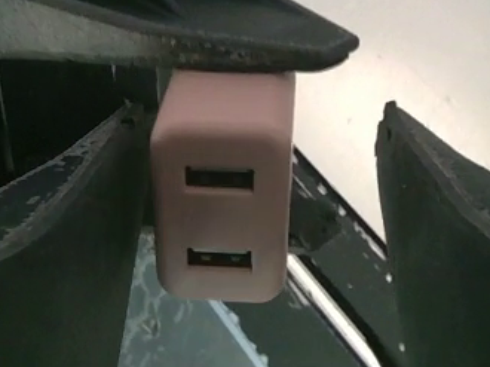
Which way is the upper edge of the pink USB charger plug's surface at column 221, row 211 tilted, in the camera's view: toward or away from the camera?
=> toward the camera
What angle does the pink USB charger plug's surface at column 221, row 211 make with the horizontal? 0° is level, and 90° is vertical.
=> 38 degrees
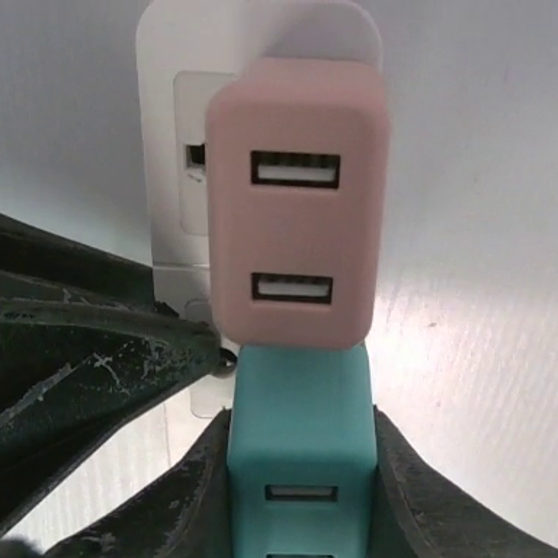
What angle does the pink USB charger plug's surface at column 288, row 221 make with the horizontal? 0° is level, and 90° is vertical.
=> 3 degrees
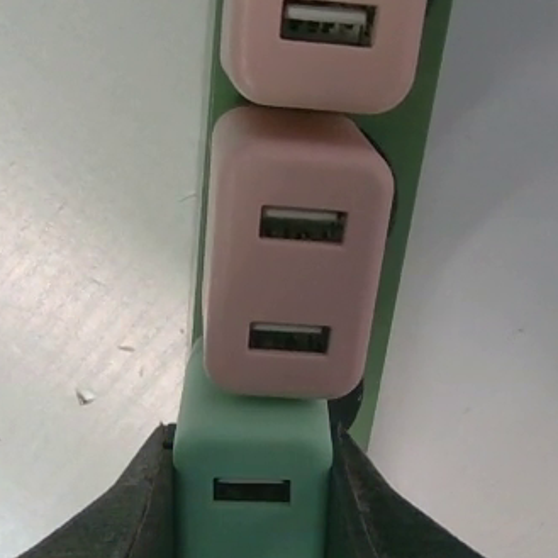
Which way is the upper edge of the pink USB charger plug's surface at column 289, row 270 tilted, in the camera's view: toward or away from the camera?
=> toward the camera
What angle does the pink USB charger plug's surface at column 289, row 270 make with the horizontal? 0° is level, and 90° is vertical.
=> 2 degrees
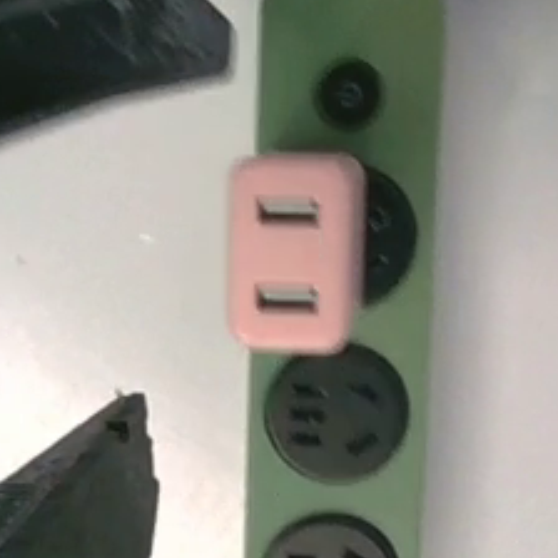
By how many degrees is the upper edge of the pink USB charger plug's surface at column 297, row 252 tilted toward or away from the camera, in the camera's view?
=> toward the camera by 5 degrees
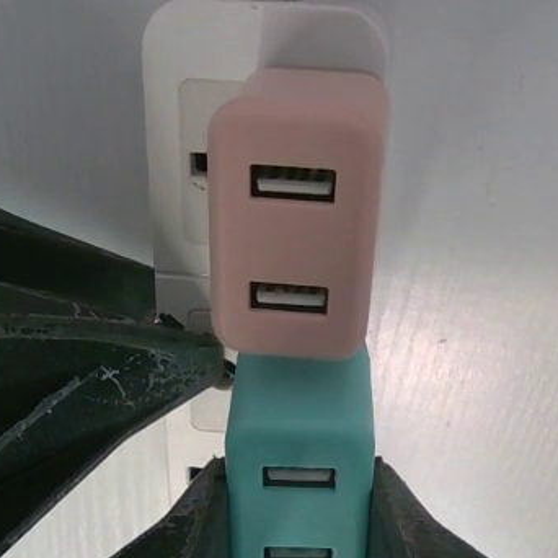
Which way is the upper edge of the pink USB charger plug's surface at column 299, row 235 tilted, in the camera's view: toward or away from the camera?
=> toward the camera
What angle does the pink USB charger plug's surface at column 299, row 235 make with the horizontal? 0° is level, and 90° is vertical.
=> 1 degree
